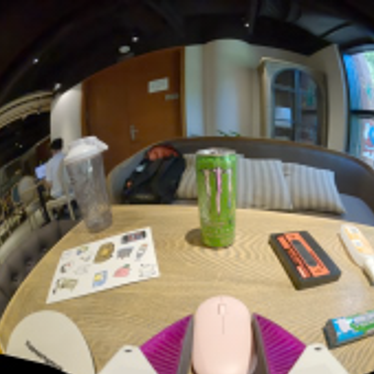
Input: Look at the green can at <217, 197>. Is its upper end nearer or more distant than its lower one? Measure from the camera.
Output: nearer
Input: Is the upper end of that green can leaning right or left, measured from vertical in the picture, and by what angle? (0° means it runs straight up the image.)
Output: 2° left
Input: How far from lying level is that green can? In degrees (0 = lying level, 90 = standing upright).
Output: 89°
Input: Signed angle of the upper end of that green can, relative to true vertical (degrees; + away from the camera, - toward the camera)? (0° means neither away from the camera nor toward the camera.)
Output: 0
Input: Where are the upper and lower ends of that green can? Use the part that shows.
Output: <215, 148> and <218, 247>
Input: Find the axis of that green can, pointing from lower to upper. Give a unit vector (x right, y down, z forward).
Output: [-0.10, -0.95, -0.30]
